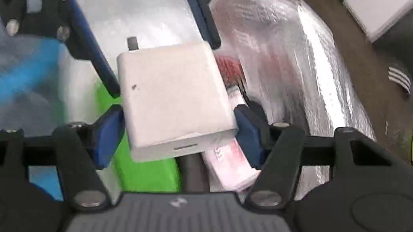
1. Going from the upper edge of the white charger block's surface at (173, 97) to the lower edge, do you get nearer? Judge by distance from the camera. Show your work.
Normal (right, down, forward): (0.12, -0.41, -0.90)
Result: Yes.
